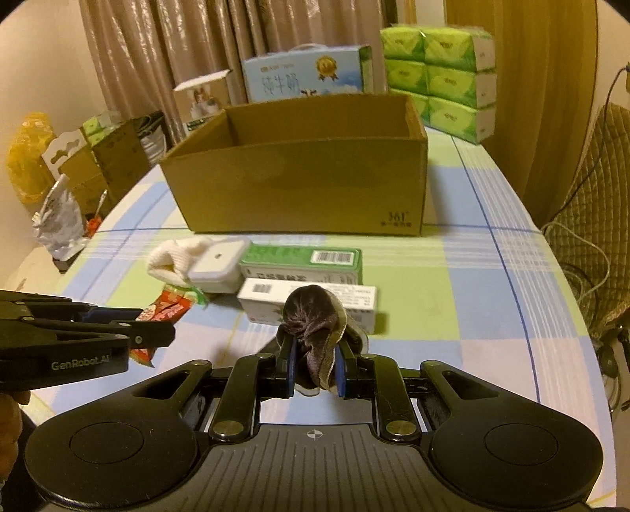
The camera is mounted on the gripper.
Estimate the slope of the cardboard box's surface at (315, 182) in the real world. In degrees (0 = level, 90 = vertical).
88°
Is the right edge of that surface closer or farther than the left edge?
Closer
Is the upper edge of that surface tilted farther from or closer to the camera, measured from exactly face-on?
Closer to the camera
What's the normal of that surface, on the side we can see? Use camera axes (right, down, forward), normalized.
(-0.18, 0.71, -0.68)
